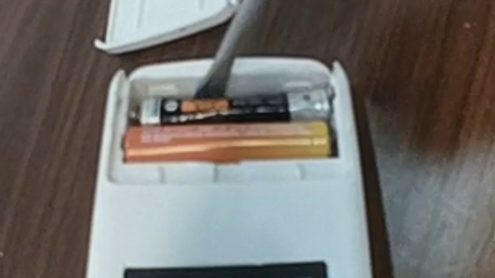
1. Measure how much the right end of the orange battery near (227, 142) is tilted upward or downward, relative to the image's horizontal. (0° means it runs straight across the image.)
2° up.
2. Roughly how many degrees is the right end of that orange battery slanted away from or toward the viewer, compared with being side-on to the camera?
1° away.
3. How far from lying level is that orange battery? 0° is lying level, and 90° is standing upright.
29°.
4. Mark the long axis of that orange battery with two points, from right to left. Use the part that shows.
(330, 139) and (124, 146)
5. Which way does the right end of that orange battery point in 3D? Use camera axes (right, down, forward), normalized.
[1.00, -0.03, 0.05]
